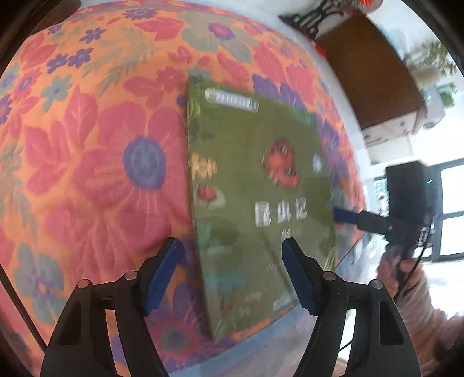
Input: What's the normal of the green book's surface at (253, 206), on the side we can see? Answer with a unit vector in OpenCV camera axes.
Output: x=0.47, y=-0.17, z=-0.87
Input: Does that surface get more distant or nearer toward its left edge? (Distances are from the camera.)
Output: Nearer.
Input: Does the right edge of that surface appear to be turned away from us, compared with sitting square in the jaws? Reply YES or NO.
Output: YES
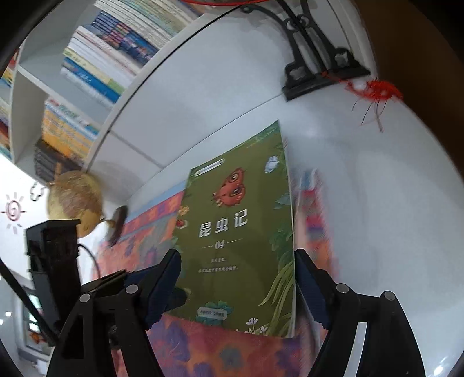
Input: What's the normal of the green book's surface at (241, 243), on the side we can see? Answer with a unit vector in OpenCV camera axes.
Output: x=-0.62, y=-0.50, z=-0.60
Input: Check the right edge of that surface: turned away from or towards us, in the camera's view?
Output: Towards.
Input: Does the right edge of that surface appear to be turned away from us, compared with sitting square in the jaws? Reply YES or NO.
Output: NO
